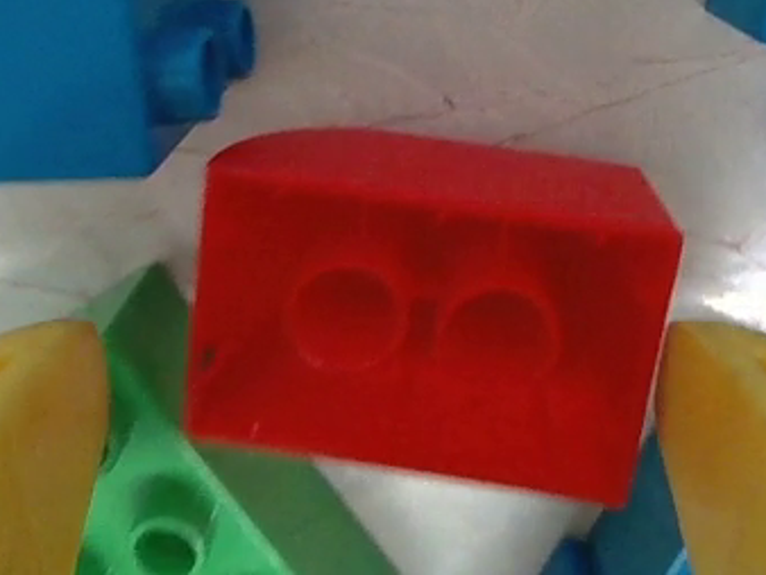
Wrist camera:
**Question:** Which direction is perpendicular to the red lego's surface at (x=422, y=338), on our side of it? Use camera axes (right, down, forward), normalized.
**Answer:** (-0.07, 0.35, -0.93)

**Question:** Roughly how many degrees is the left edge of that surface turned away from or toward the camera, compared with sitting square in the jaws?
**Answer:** Away by 5°

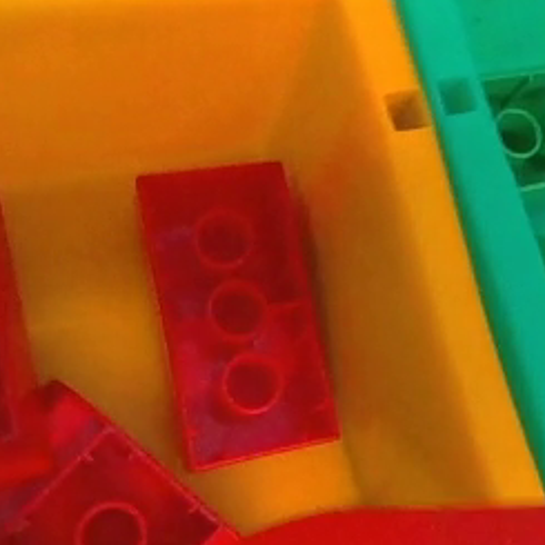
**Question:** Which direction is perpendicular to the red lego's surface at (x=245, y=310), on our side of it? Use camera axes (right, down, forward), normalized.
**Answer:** (0.10, -0.26, -0.96)

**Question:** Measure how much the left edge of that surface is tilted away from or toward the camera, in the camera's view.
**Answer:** Toward by 4°

